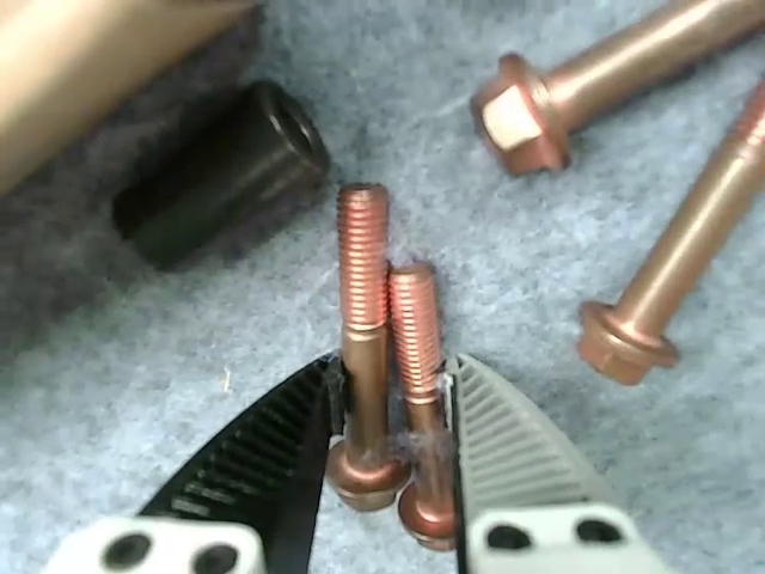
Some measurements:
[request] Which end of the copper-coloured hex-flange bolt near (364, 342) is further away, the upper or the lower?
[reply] lower
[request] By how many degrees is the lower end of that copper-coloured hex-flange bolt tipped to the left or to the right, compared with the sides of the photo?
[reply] right by 2 degrees
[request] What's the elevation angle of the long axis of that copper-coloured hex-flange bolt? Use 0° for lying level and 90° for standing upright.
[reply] 8 degrees
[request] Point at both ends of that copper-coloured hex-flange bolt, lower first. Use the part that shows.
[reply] (369, 511) and (360, 184)
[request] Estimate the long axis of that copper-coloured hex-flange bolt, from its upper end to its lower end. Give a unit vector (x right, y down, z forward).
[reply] x=0.01, y=0.95, z=0.32
